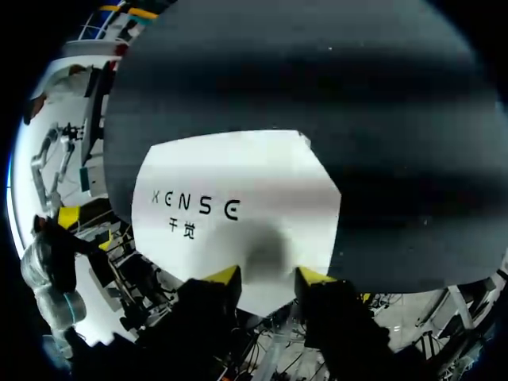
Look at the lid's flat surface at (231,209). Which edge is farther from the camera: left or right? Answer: left
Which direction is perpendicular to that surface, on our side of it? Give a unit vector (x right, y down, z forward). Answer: (-0.39, -0.12, -0.91)
